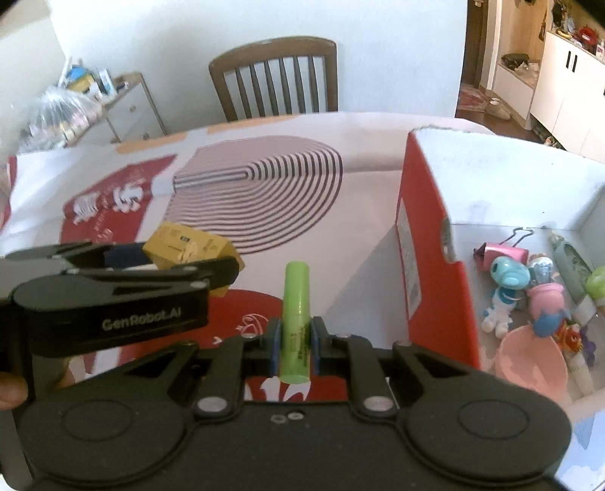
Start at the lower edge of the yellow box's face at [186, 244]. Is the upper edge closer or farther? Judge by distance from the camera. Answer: farther
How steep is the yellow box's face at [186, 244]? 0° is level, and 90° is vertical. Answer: 3°
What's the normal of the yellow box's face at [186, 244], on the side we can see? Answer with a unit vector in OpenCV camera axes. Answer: (-0.06, -0.57, -0.82)
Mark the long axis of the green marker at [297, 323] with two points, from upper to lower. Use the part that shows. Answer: [298, 261] and [295, 384]
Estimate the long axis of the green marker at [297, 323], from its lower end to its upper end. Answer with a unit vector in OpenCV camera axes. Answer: (0.01, -0.70, 0.71)
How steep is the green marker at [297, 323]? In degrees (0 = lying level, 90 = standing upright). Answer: 9°
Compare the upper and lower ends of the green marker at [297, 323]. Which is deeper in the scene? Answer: upper
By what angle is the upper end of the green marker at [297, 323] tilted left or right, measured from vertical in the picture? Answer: right by 1°
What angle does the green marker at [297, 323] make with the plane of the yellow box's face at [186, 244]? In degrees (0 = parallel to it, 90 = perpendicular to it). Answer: 11°
